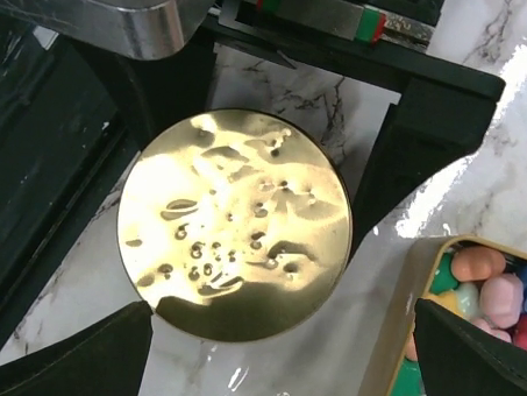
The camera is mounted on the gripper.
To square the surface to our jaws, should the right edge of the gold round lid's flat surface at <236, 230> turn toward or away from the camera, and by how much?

turn it away from the camera by 2 deg

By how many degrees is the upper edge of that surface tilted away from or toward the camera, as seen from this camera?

away by 2 deg

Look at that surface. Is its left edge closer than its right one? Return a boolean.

false

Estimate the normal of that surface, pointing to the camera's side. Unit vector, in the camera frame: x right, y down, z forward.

[-0.12, -0.11, -0.99]

